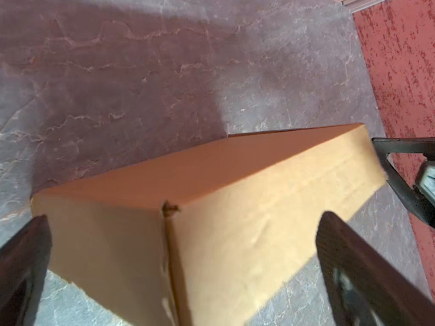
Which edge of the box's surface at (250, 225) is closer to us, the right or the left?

Left.

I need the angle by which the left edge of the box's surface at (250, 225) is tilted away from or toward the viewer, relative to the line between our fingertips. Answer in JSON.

{"direction": "toward", "degrees": 39}

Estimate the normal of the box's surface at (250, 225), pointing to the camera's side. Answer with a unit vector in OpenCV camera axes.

[0.72, -0.04, -0.69]

